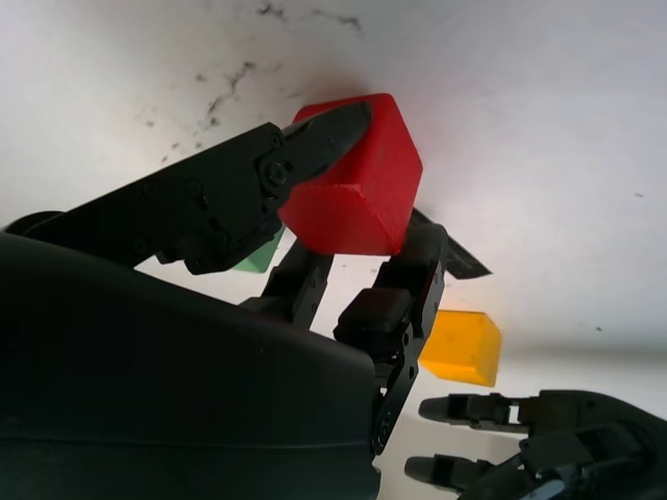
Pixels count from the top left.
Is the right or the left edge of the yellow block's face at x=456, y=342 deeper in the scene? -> left
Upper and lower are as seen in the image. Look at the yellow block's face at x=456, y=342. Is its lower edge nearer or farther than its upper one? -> nearer
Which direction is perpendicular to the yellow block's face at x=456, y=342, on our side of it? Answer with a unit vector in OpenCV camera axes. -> [-0.66, -0.49, -0.56]
